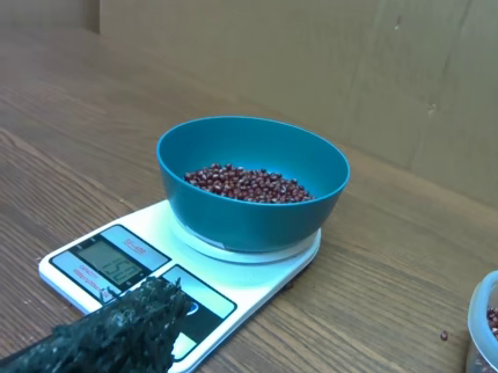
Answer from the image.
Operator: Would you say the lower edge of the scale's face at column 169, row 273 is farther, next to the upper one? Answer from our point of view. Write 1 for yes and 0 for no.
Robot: 0
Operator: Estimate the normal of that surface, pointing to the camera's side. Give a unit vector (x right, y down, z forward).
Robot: x=0.05, y=-0.81, z=-0.59
